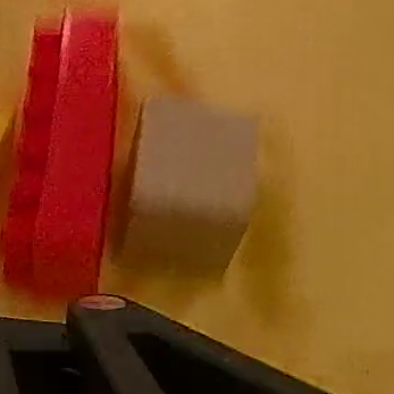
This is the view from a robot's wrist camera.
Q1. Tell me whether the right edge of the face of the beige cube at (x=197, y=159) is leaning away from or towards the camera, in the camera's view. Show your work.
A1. Normal (right, down, forward): x=0.20, y=-0.49, z=-0.85
Result: away

